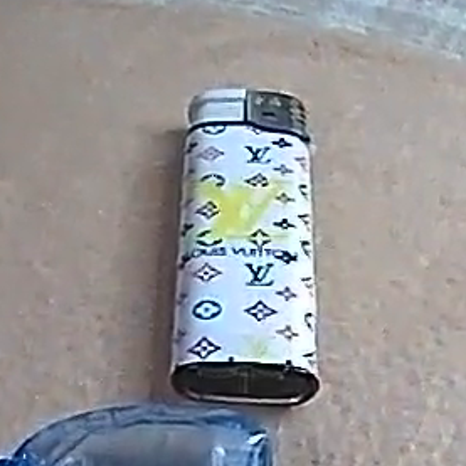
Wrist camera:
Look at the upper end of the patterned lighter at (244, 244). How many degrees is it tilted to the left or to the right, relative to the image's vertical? 1 deg to the right
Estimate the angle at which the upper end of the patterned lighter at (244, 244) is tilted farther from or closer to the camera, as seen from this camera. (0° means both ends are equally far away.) 50 deg farther from the camera
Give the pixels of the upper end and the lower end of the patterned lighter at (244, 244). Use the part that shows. (245, 88) and (242, 402)
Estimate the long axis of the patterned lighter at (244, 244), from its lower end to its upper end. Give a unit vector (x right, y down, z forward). [0.02, -0.65, 0.76]
